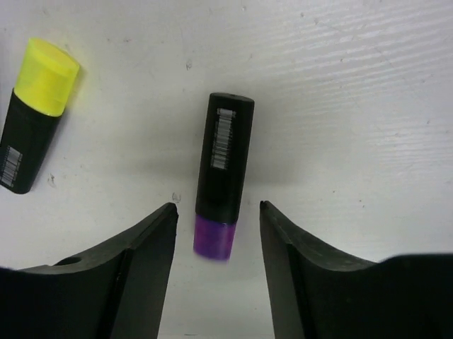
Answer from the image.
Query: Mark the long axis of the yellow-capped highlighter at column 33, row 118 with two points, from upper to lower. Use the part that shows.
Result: column 53, row 44 and column 13, row 192
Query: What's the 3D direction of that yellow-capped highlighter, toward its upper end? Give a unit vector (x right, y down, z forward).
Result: (0.54, -0.69, -0.47)
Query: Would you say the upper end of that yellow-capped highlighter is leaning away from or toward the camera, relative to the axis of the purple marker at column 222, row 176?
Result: Toward.
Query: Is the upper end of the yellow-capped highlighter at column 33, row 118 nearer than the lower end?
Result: Yes.
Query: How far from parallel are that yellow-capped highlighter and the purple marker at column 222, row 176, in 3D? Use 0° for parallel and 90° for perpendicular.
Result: 29 degrees.
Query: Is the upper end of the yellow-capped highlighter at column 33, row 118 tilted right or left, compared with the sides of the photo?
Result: Right.
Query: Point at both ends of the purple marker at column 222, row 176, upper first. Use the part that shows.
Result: column 232, row 94 and column 212, row 259
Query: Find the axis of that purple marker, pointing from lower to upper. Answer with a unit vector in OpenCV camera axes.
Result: (0.11, -0.93, -0.36)
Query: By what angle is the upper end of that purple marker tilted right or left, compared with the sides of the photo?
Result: 7 degrees right.
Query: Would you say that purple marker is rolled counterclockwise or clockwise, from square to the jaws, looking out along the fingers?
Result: Clockwise.
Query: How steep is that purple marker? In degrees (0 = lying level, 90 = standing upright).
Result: 6 degrees.
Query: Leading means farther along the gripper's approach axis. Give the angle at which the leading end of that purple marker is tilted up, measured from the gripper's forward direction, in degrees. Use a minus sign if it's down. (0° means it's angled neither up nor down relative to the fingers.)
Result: 62
